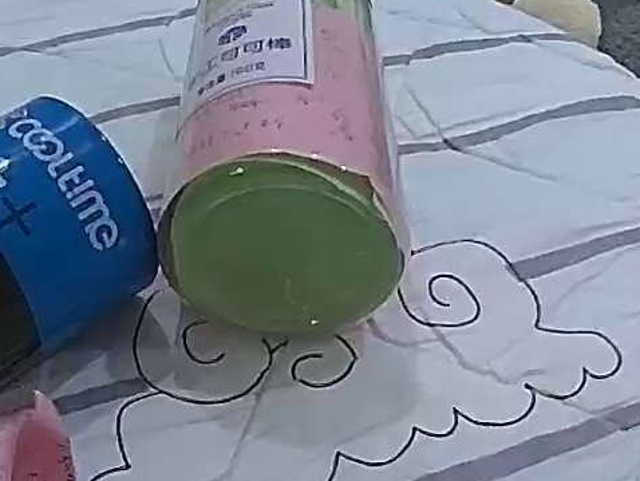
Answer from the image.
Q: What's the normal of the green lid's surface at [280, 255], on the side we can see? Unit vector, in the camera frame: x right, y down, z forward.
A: x=0.03, y=0.66, z=-0.75
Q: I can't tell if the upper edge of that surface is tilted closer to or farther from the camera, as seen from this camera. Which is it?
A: Closer to the camera
